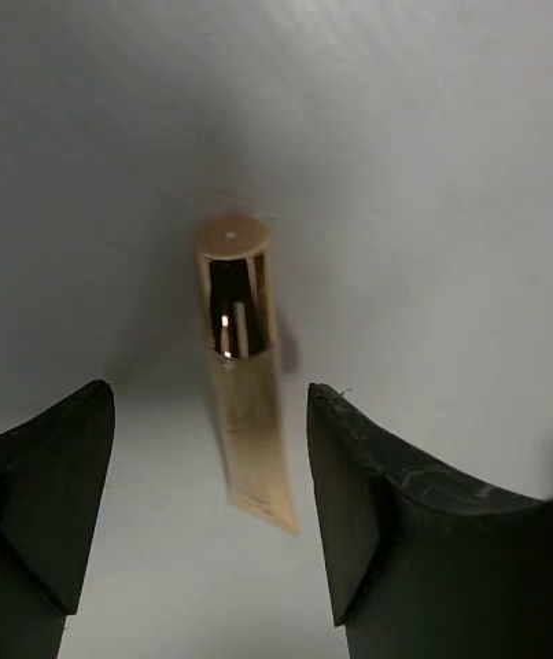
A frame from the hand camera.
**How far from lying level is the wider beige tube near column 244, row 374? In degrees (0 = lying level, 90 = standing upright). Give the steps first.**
Ends: lower column 259, row 538; upper column 229, row 215
Axis, upper to lower (right, down, forward): [0.02, 0.73, 0.69]
Up: [0.23, 0.67, -0.71]
Result: 0°

